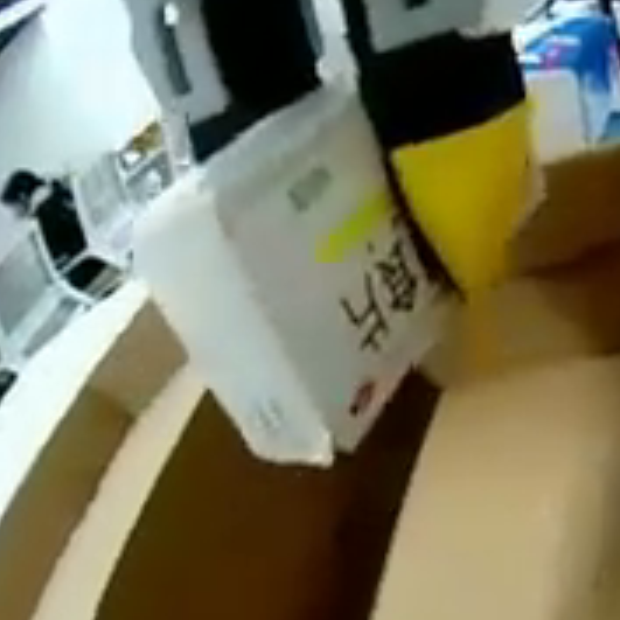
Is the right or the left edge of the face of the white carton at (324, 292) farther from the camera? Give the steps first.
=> Normal (right, down, forward): x=0.67, y=-0.14, z=-0.73
Result: The right edge
